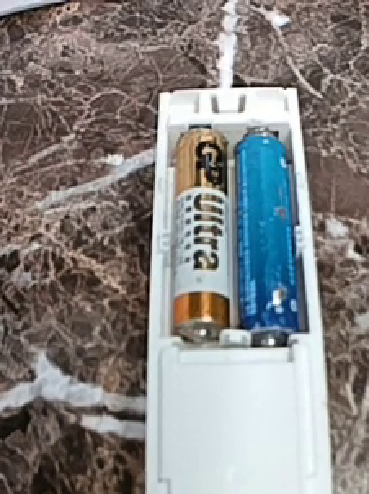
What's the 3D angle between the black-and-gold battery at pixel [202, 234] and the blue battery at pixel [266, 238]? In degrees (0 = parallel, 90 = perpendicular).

2 deg

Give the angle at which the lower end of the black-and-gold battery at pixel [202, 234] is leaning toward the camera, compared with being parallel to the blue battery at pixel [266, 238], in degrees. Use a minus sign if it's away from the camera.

2

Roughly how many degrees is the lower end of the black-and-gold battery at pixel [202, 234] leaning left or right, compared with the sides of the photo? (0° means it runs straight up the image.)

0 deg

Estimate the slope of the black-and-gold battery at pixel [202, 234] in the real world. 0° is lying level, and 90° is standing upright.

1 deg

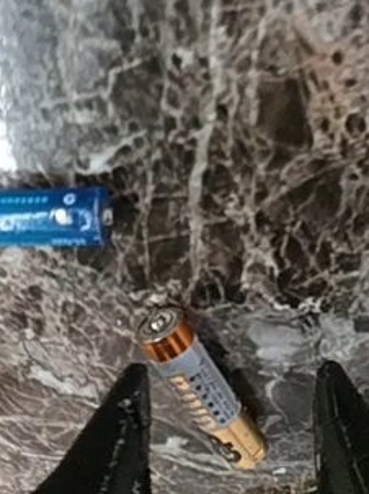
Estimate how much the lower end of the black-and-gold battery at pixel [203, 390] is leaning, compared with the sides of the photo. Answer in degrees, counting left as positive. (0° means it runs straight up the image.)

-35

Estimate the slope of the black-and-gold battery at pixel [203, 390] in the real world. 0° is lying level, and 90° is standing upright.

3 deg

